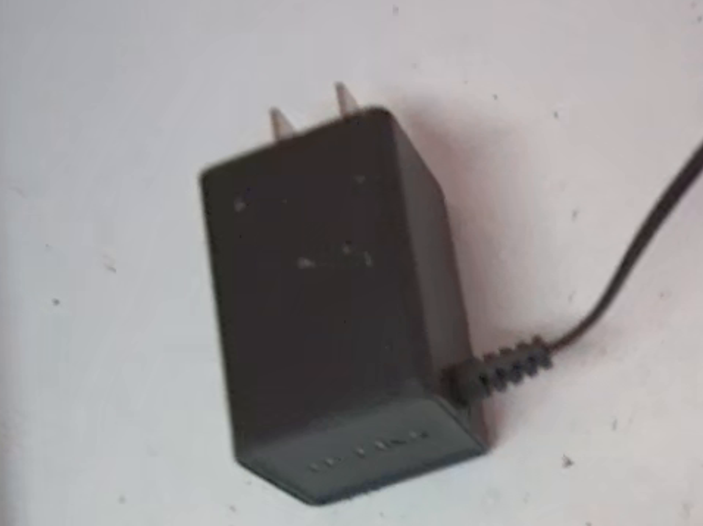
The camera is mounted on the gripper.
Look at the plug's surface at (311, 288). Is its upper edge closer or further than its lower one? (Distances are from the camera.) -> further
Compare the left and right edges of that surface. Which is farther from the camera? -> left
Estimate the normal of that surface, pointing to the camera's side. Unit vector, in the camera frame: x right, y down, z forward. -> [-0.44, -0.46, -0.77]
